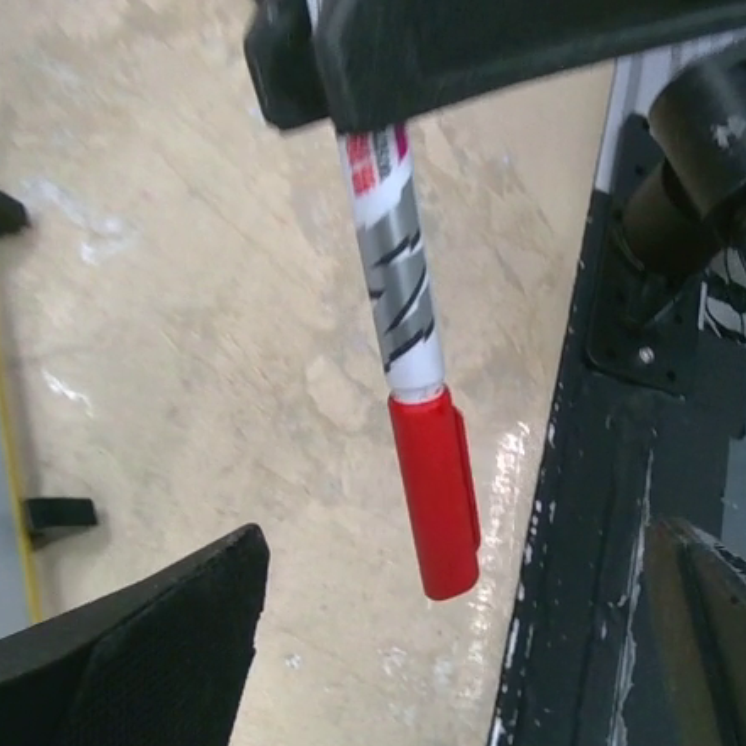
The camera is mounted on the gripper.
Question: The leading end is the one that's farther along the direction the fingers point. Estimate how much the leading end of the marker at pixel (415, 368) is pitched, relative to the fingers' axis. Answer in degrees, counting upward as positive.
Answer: 62

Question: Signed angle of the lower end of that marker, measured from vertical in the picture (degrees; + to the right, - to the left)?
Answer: 11

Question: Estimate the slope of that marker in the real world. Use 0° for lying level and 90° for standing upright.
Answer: 35°

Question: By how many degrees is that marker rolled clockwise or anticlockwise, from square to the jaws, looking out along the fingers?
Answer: 10° anticlockwise

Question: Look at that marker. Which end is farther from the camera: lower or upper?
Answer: lower

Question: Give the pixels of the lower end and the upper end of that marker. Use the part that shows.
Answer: (459, 596) and (370, 129)

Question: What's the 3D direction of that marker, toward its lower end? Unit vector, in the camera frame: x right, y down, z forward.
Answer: [0.19, 0.94, 0.27]

